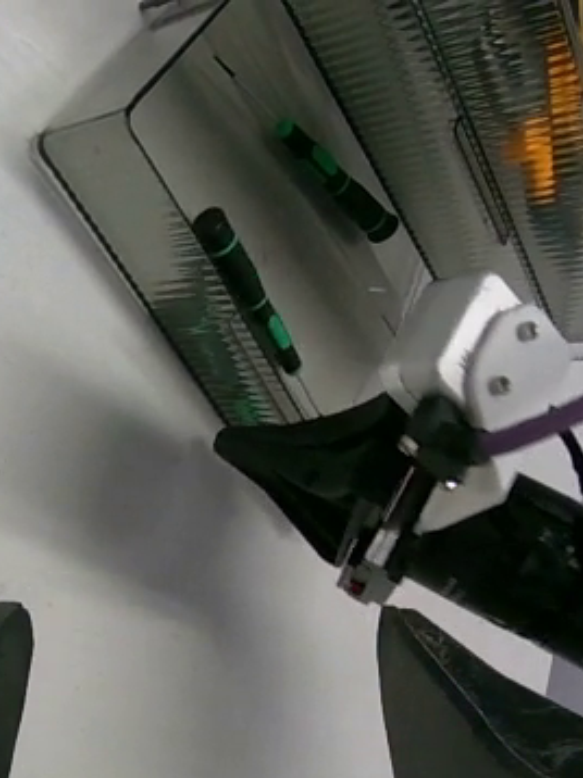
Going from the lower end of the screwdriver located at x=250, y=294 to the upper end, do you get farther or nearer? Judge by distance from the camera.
Nearer
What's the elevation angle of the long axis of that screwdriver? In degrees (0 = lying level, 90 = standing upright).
6 degrees
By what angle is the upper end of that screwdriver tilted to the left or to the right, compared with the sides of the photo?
29 degrees left
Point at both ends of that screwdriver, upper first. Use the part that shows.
x=203, y=211 and x=294, y=373
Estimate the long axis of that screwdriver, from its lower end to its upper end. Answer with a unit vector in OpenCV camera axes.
x=-0.37, y=-0.63, z=-0.69
